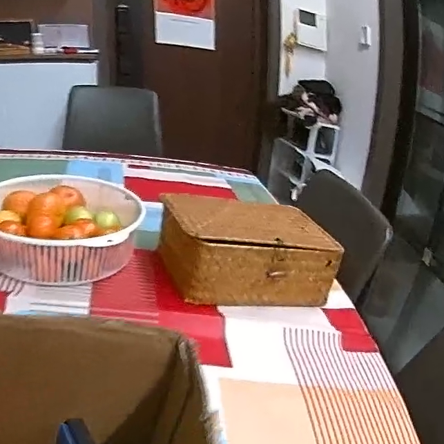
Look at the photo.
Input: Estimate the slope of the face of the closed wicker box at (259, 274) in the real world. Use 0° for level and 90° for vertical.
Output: 87 degrees
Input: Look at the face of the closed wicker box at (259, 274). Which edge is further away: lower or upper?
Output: The lower edge
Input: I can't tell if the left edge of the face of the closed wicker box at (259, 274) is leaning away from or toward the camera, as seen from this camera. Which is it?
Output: Toward the camera
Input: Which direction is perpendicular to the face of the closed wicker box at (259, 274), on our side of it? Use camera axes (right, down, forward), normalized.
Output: [0.38, 0.37, -0.85]
